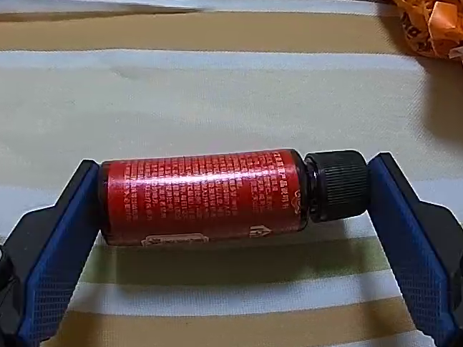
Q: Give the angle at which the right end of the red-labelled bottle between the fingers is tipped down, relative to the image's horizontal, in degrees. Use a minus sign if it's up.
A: -5
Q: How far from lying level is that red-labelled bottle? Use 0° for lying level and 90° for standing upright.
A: 2 degrees
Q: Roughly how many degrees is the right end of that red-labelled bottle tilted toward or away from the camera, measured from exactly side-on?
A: away by 5 degrees
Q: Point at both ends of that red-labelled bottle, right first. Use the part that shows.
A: (369, 182) and (98, 206)
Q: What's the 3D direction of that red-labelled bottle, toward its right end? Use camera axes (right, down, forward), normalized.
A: [0.99, -0.09, 0.07]
